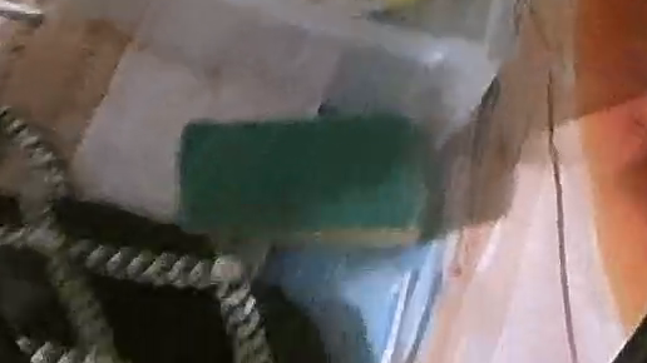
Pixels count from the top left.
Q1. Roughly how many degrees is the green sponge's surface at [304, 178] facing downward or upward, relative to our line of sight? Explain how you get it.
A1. Normal (right, down, forward): (0.01, -0.21, -0.98)
Result: up by 12 degrees

